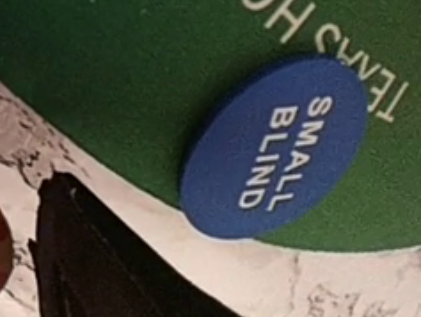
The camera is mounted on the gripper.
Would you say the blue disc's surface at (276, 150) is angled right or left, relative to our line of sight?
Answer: Right
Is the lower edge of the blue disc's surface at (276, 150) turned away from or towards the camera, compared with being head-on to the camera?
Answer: Away
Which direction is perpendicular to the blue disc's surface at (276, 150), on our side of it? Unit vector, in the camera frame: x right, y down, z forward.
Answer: x=0.39, y=0.60, z=-0.69
